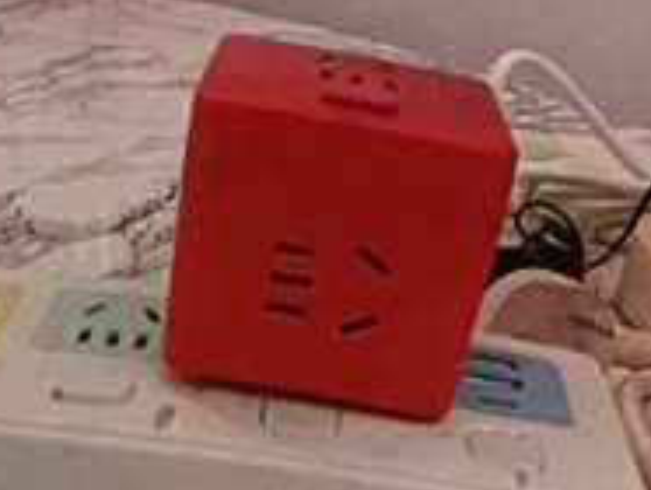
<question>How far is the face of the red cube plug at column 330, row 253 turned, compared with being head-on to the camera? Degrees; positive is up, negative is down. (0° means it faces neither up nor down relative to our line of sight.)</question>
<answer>-24</answer>
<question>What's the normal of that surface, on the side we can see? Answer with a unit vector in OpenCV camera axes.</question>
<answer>x=-0.01, y=0.40, z=-0.92</answer>
